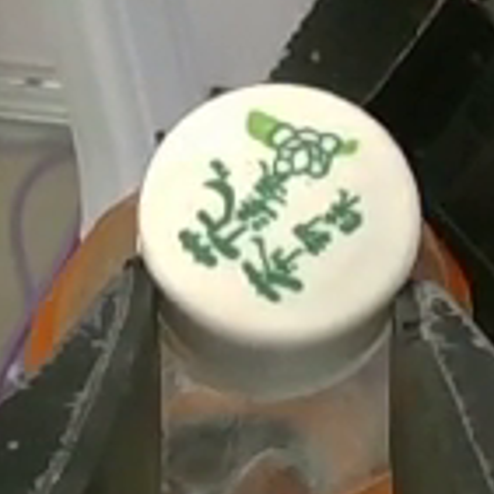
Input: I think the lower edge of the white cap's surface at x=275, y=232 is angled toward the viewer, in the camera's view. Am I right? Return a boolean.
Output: true
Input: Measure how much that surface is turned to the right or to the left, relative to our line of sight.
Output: 0 degrees
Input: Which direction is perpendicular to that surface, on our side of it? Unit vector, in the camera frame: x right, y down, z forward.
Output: (-0.02, -0.47, -0.88)
